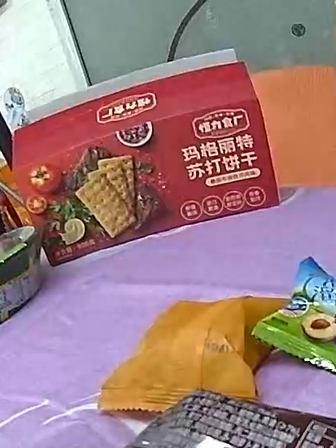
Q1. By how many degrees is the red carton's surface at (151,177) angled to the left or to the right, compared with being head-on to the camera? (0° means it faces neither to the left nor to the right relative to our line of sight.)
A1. 6 deg to the left

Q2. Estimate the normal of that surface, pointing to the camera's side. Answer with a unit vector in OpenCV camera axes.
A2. x=-0.07, y=0.24, z=-0.97

